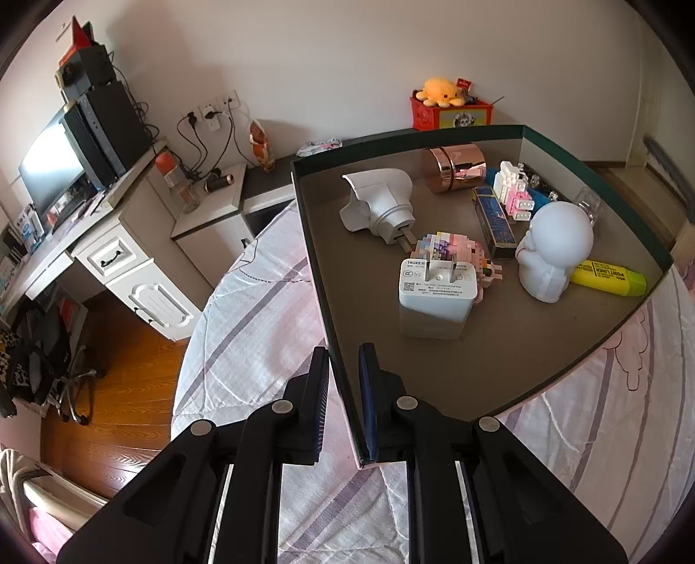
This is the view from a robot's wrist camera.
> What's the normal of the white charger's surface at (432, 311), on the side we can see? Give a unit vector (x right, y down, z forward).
[-0.18, 0.79, -0.59]
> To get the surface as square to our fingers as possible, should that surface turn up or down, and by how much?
Turn it 39° up.
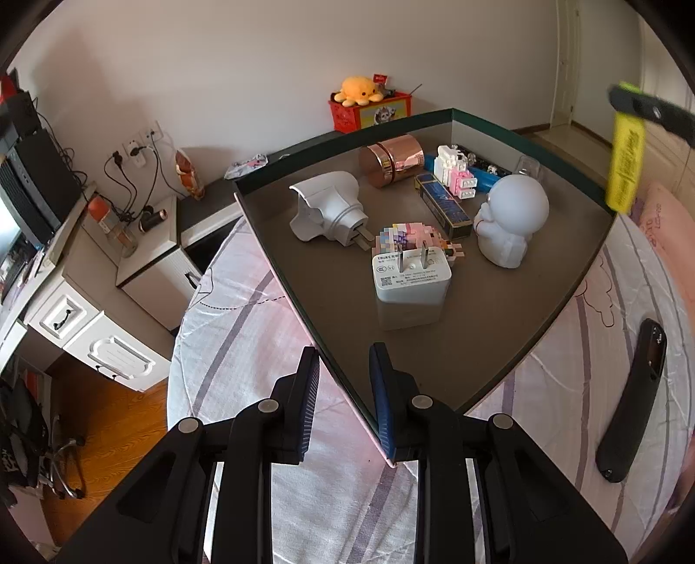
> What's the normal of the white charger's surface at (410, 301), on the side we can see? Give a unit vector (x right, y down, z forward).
[0.09, 0.77, -0.63]
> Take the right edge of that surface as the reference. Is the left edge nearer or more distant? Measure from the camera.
Nearer.
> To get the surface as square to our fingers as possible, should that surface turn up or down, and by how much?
Turn it 36° up.
